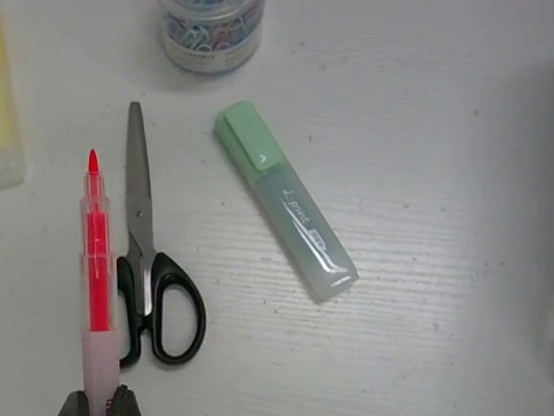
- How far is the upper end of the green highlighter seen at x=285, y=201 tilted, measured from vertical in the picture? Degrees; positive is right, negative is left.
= -31
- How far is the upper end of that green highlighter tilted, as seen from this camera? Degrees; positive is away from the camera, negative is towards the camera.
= 12
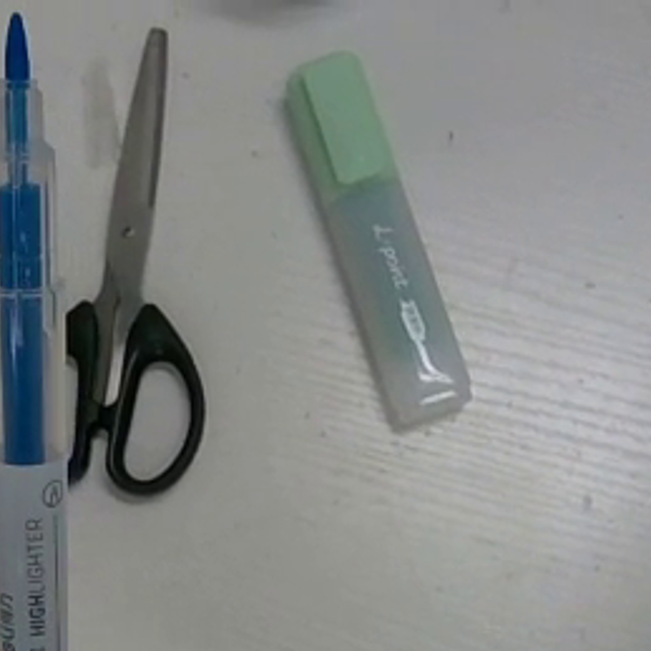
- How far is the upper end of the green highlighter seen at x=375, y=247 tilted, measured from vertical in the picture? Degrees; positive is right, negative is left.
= -19
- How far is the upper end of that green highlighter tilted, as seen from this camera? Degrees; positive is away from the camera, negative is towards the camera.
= 18
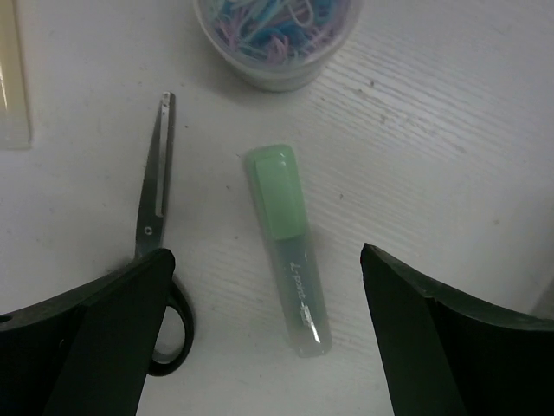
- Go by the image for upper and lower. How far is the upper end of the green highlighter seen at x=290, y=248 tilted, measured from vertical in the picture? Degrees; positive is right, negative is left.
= -13
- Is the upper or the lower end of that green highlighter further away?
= the lower end
